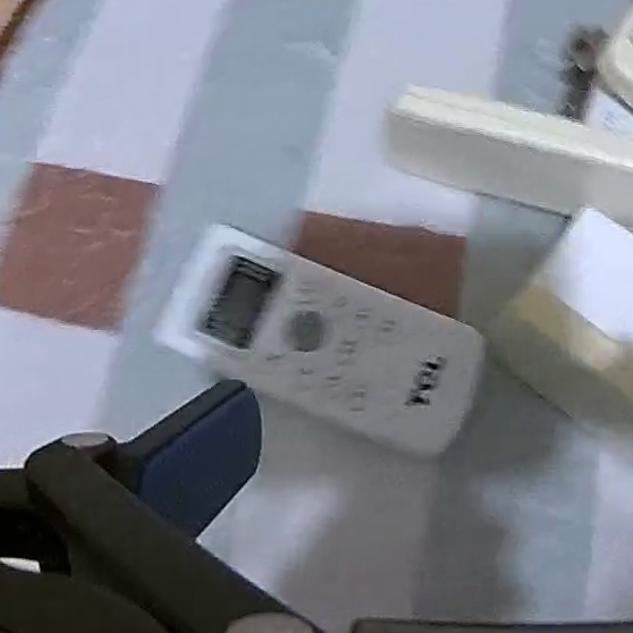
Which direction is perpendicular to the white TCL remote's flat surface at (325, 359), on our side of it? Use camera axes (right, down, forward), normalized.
[-0.05, -0.28, -0.96]
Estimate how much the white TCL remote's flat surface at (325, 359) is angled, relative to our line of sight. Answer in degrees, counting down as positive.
-13
